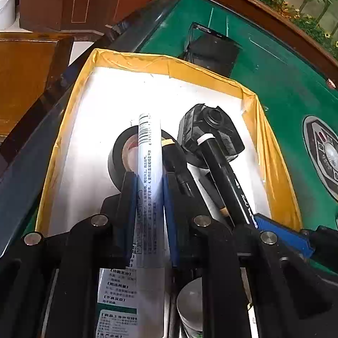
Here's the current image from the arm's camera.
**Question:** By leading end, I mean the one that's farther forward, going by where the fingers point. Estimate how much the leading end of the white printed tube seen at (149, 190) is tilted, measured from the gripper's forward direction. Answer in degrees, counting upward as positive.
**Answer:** 44

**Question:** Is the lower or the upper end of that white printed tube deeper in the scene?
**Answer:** Upper

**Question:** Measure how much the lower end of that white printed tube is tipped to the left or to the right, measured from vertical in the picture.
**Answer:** 0°

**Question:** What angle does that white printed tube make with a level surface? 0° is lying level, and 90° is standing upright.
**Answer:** 7°

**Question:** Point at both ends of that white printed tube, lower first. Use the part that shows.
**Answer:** (150, 267) and (149, 113)

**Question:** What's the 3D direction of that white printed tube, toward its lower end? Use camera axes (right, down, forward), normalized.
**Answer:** [0.04, 0.95, -0.31]

